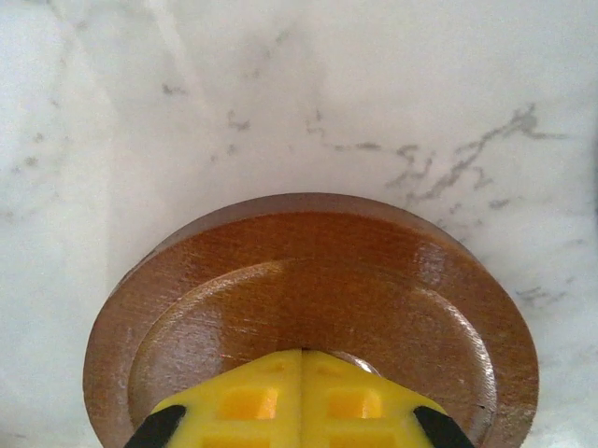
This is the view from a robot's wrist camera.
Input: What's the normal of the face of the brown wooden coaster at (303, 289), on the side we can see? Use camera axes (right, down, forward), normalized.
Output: x=0.00, y=0.35, z=-0.94
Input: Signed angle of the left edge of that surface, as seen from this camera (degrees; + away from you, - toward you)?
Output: 0
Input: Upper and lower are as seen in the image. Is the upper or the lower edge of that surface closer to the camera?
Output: The upper edge
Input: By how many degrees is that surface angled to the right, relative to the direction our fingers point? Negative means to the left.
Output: 0
